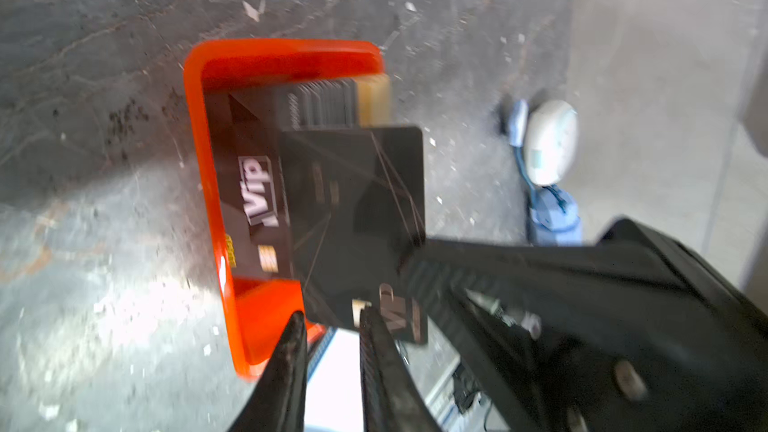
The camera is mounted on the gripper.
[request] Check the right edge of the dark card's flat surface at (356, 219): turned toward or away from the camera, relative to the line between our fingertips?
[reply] Toward.
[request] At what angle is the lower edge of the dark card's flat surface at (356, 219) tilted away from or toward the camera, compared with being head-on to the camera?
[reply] Away by 25°.
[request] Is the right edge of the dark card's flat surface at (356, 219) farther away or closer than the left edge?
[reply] Closer.
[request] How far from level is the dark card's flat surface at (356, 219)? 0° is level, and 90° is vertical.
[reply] 65°.
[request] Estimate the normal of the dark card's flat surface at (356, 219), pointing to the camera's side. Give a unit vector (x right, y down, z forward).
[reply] (-0.29, 0.39, -0.87)
